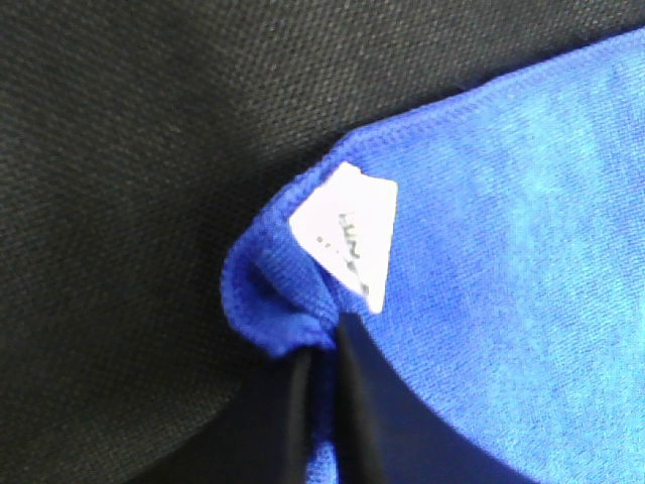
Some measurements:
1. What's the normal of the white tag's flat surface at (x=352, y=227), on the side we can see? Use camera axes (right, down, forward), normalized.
[0.40, 0.07, -0.91]
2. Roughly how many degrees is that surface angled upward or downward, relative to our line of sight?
3° down.
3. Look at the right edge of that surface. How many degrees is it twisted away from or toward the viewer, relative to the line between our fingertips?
22° away.
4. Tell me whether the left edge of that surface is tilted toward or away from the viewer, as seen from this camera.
Toward.
